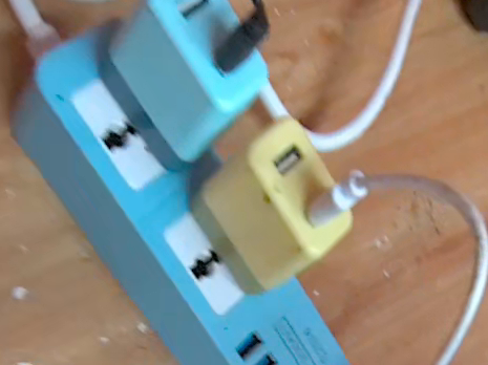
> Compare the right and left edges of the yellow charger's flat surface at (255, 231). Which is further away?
Left.
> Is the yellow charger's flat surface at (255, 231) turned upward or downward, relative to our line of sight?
Down.
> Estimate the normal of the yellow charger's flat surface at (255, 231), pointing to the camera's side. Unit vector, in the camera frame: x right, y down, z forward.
[-0.62, 0.45, -0.65]
